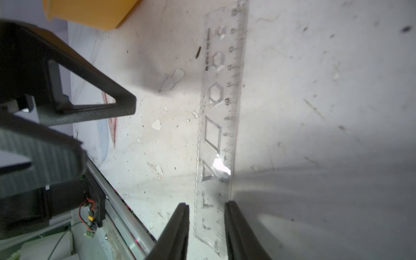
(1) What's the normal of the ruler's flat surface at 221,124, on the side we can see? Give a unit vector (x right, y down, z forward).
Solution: (-0.63, 0.08, -0.78)
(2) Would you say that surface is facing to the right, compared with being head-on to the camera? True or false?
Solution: false
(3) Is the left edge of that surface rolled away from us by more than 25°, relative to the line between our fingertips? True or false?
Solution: true
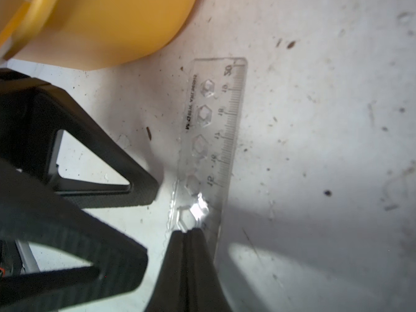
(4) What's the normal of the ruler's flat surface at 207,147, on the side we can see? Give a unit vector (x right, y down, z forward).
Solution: (-0.56, 0.06, -0.83)
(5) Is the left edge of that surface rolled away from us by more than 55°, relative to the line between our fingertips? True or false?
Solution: false
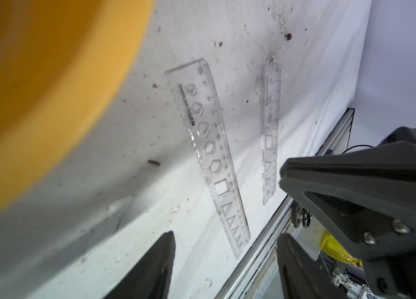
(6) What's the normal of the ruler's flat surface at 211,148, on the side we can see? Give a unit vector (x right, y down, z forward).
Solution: (0.62, 0.26, -0.74)
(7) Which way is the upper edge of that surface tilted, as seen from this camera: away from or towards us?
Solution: towards
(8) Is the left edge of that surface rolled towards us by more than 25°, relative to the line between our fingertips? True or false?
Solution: true
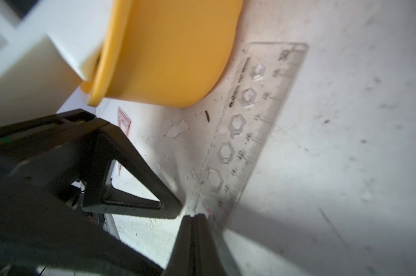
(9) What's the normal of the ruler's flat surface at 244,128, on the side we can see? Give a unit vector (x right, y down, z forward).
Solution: (-0.70, -0.08, -0.71)
